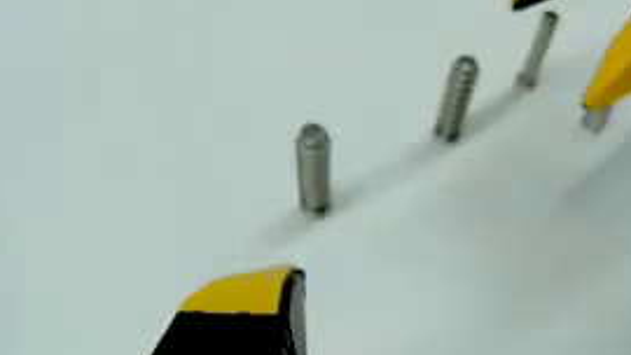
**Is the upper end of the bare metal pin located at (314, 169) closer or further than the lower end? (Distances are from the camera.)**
Closer.

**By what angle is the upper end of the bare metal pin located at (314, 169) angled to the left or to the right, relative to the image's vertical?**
3 deg to the left.

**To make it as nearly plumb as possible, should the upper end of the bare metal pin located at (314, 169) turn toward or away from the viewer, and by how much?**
Turn it 1 deg toward the viewer.

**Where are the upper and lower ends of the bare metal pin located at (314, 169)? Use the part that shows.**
(312, 124) and (317, 213)

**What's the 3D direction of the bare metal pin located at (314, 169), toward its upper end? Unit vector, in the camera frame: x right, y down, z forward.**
x=-0.02, y=-0.59, z=-0.81

